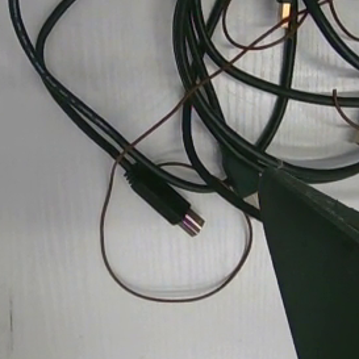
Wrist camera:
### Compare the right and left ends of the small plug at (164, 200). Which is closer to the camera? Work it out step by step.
Ends: right (200, 231); left (128, 169)
Axis, left to right (right, down, forward): (0.74, 0.63, 0.23)
Result: The left end.

